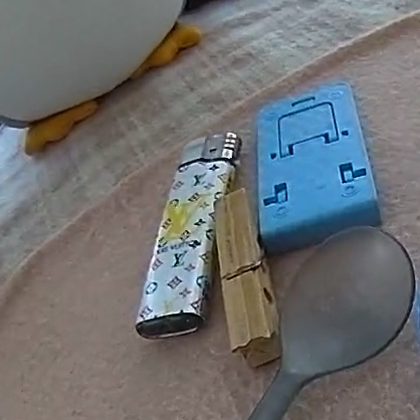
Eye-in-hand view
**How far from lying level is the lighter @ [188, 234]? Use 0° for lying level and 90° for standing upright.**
0°

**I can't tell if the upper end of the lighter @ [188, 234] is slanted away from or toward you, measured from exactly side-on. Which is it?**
away from me

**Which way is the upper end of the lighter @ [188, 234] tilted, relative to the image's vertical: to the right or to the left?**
to the right

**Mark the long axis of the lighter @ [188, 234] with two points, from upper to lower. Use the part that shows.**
[215, 129] and [166, 341]

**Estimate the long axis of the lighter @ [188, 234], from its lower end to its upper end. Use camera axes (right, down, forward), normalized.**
x=0.14, y=-0.72, z=0.68

